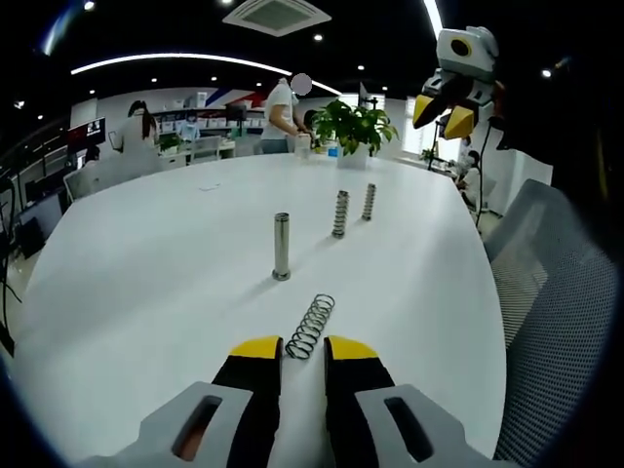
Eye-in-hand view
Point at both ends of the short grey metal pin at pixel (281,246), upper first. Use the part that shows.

(282,212) and (281,280)

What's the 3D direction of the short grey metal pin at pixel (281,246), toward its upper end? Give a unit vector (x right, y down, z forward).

x=0.09, y=-0.89, z=-0.46

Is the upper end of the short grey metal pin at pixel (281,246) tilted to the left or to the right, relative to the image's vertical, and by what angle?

to the right by 1°

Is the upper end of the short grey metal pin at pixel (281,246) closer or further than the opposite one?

closer

